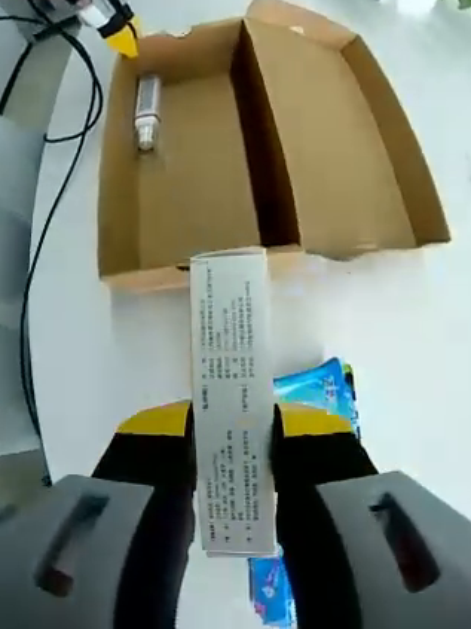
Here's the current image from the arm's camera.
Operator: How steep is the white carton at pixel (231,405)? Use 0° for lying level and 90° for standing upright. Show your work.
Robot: Ends: lower (237,556); upper (227,249)
Axis, upper to lower (right, down, forward): (0.03, 0.99, -0.14)
Up: (-0.08, -0.08, -0.99)
Result: 3°
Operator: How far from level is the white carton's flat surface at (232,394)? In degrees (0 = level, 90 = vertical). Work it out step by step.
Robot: Normal (right, down, forward): (-0.07, -0.14, -0.99)
Up: (-0.08, -0.08, -0.99)
Result: 4°
